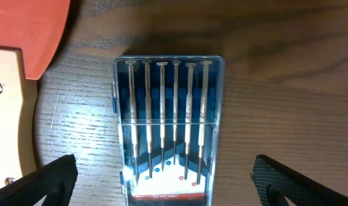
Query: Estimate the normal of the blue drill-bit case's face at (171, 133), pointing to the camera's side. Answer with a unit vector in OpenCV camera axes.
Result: [0.08, 0.35, -0.93]
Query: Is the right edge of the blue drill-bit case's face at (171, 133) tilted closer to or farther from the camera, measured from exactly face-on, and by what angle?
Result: 5° farther
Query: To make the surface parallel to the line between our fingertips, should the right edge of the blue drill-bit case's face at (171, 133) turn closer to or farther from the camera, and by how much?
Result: Turn it 2° closer to the camera
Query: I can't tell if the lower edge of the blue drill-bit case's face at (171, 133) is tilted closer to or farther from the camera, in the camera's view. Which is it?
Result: Farther
